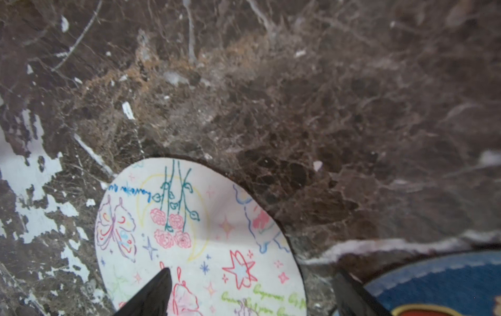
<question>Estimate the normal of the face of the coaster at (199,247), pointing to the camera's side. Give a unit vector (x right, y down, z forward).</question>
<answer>[-0.27, 0.20, -0.94]</answer>
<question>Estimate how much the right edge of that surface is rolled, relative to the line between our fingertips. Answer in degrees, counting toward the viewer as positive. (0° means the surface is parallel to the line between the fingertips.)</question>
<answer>15</answer>
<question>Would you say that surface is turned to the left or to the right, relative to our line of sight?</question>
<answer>Left</answer>
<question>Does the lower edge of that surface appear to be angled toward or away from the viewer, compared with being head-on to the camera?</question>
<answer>Away</answer>
